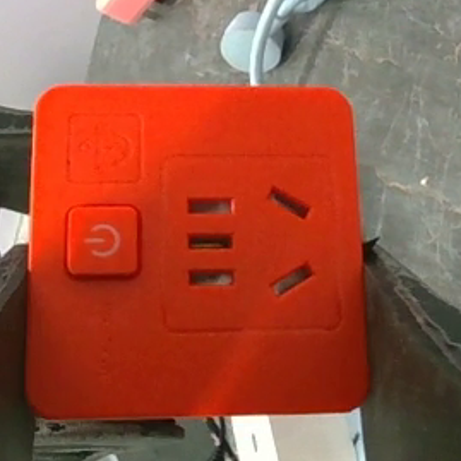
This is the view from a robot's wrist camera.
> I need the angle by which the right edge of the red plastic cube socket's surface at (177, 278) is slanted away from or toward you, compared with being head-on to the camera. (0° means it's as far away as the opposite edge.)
2 degrees away.
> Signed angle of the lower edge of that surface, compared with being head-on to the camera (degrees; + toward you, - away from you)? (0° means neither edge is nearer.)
8
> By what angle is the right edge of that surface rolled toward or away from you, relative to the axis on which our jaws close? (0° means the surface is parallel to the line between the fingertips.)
4 degrees away.
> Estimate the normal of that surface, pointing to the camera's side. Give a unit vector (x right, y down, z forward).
(0.10, -0.20, -0.97)
